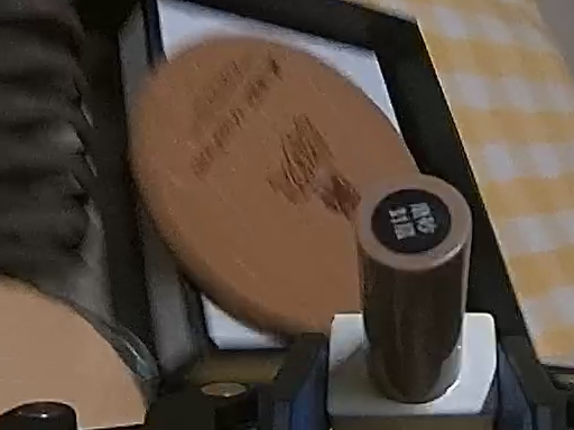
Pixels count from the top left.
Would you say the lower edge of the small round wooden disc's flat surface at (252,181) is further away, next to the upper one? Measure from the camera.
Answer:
Nope
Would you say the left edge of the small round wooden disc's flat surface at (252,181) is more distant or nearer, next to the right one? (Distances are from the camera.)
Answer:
Nearer
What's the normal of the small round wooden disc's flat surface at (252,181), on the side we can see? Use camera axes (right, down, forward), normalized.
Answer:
(0.52, -0.46, -0.72)
